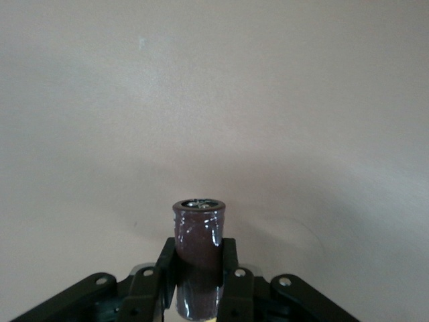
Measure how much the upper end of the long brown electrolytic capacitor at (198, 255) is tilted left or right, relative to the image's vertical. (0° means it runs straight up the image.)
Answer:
1° right
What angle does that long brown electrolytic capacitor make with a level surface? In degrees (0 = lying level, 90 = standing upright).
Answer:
1°
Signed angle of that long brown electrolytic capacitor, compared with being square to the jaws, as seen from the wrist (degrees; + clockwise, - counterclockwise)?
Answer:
3
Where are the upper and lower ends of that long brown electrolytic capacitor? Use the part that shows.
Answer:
(200, 199) and (197, 320)
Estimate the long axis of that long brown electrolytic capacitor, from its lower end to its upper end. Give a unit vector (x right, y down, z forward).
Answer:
x=0.03, y=-1.00, z=-0.05
